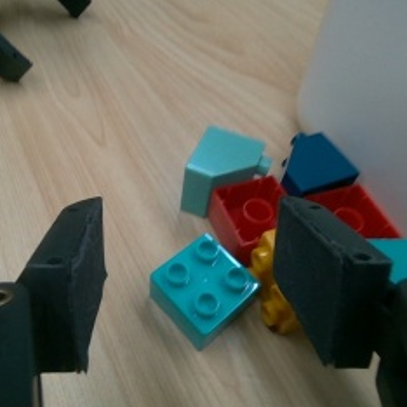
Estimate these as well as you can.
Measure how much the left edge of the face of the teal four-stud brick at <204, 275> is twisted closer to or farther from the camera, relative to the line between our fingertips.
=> closer by 1°
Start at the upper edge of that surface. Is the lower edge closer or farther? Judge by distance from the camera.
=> closer
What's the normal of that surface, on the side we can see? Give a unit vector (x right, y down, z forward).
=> [0.12, -0.58, -0.81]
